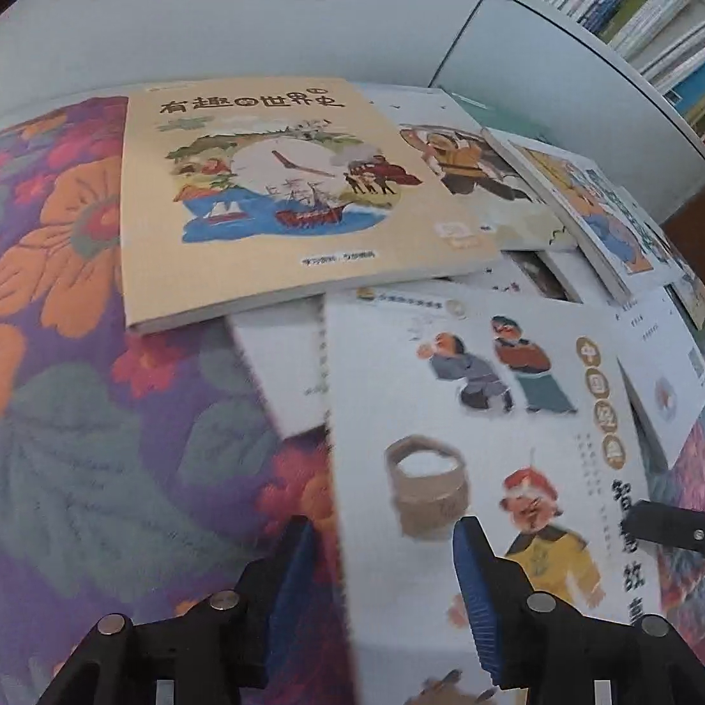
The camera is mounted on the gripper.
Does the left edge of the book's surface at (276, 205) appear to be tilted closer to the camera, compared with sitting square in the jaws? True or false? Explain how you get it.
Normal (right, down, forward): [0.25, -0.50, -0.83]
Line between the fingertips: [1.00, 0.00, -0.06]
Result: true

